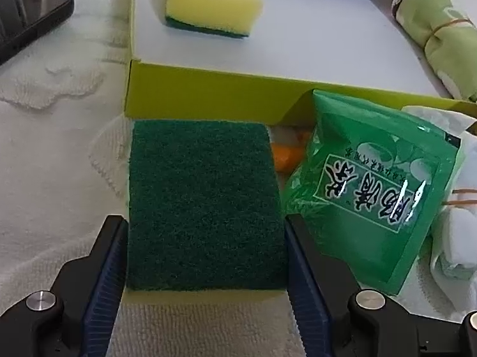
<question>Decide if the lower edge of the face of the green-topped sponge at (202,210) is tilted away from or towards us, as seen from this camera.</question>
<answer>Towards us.</answer>
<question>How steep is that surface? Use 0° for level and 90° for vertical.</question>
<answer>13 degrees.</answer>
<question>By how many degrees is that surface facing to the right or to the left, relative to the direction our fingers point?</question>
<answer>To the right by 5 degrees.</answer>
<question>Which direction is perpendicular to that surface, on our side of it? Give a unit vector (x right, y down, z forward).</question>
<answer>x=0.17, y=-0.33, z=-0.93</answer>
